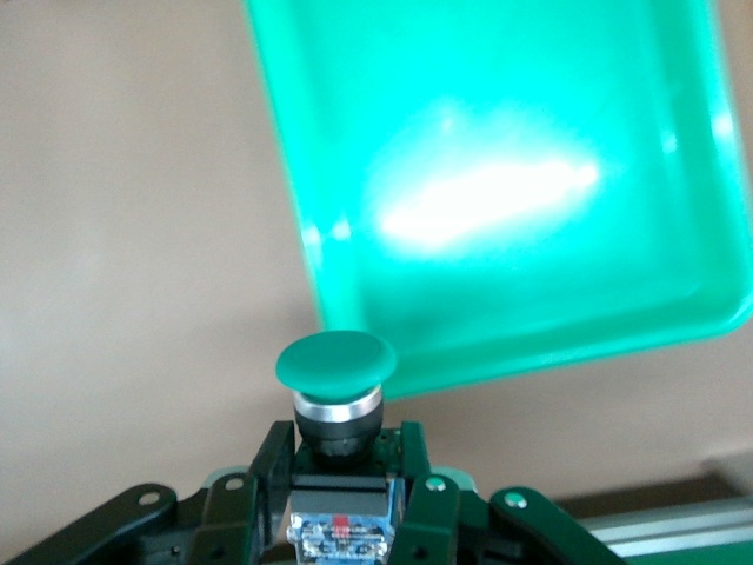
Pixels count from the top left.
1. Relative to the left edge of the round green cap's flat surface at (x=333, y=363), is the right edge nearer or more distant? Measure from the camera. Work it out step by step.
Normal (right, down, forward): (-0.10, -0.93, -0.35)
Result: Nearer.
